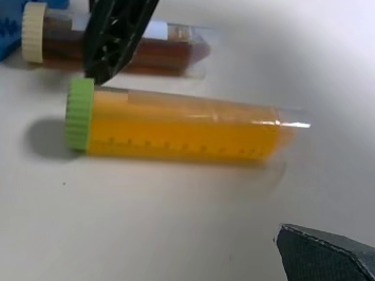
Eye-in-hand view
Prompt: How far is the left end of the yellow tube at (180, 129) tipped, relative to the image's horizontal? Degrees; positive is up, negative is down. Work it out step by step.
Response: Ends: left (66, 119); right (304, 141)
Result: 5

